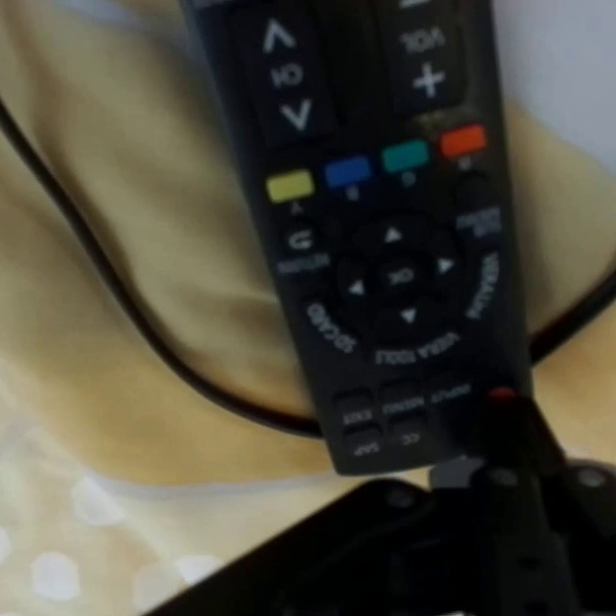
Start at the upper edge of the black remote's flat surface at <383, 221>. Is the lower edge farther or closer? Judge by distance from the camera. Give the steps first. Normal (right, down, forward): [0.07, 0.47, -0.88]
Result: farther
